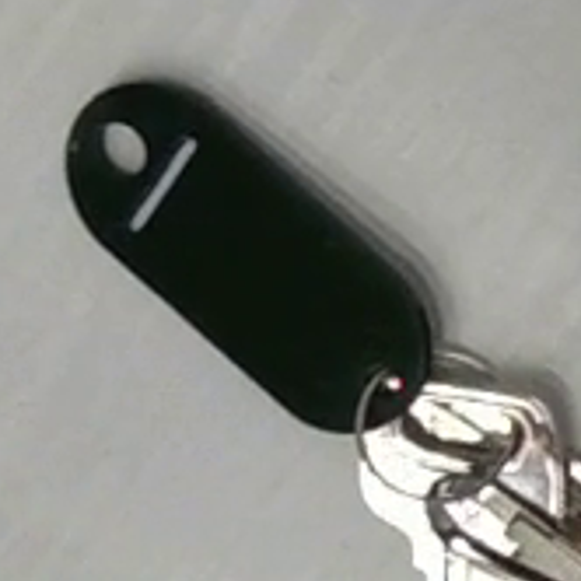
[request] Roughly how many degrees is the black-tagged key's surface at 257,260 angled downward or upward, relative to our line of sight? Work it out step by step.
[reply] Normal (right, down, forward): x=-0.46, y=0.24, z=-0.85
Result: 15° down
